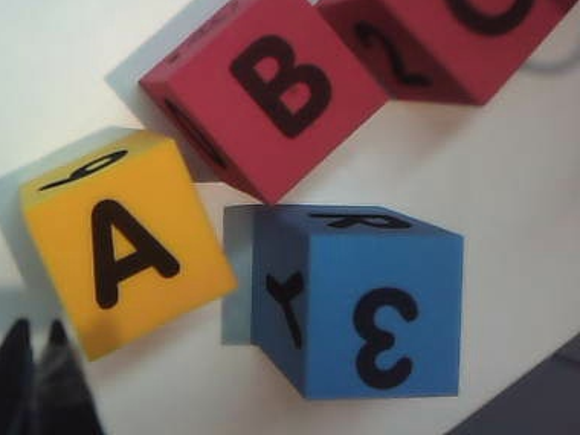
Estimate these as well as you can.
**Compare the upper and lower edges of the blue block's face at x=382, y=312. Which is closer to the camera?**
The upper edge.

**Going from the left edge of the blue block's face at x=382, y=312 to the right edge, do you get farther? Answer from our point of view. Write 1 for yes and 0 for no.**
1

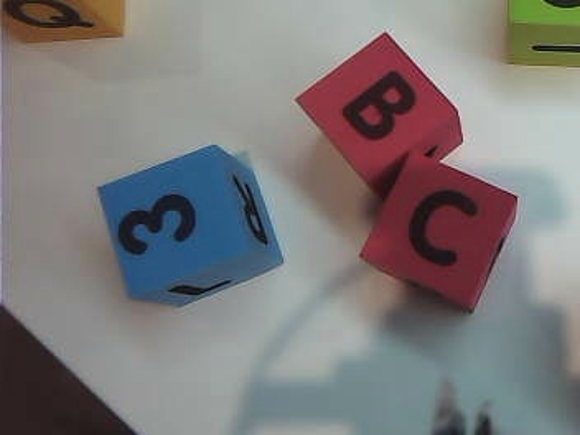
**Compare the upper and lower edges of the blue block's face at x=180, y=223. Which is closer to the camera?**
The lower edge.

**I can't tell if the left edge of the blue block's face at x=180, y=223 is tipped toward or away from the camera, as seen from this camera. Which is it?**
Away from the camera.

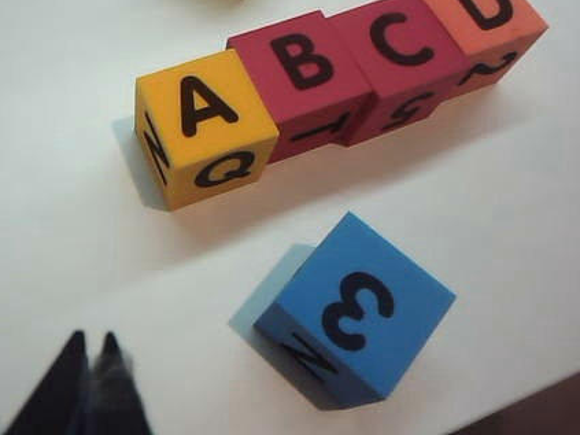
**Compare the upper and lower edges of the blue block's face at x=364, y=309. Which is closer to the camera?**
The lower edge.

